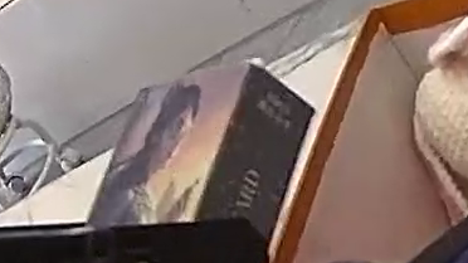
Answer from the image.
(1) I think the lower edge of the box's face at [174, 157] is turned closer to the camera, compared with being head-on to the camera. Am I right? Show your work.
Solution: Normal (right, down, forward): (-0.72, -0.50, -0.48)
Result: Yes
